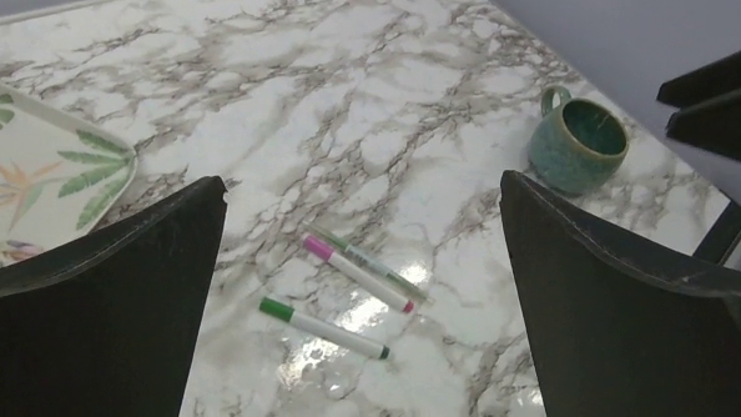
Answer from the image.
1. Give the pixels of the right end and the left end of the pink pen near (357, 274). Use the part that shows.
(411, 311) and (305, 238)
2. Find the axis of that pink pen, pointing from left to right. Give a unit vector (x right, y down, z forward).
x=0.84, y=0.54, z=-0.07
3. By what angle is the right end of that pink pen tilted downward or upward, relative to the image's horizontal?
downward by 34 degrees
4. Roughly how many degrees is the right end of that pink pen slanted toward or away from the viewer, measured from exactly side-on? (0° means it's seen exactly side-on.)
toward the viewer by 2 degrees
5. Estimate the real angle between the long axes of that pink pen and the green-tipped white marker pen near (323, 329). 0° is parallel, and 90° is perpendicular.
12 degrees
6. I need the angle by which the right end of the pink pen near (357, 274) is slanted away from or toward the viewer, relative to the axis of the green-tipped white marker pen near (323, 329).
toward the viewer by 4 degrees
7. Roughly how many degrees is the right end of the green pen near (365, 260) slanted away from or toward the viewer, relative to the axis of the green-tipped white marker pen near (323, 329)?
toward the viewer by 4 degrees
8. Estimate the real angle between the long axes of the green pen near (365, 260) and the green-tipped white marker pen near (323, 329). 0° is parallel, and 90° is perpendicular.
10 degrees
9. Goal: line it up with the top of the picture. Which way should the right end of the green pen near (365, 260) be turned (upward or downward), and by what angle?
turn it upward by 32 degrees
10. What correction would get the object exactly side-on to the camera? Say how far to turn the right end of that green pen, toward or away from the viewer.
turn it away from the viewer by 1 degree
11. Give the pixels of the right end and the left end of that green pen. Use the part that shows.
(427, 298) and (306, 224)
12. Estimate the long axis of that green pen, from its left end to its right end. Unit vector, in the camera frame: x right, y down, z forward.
x=0.86, y=0.51, z=-0.07
